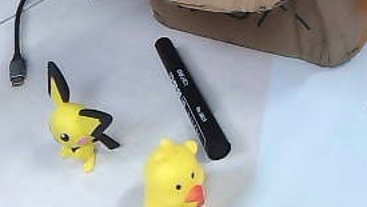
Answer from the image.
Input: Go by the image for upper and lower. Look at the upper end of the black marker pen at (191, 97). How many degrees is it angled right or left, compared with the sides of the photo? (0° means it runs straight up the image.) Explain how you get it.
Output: Ends: upper (161, 38); lower (221, 158)
Result: 27° left
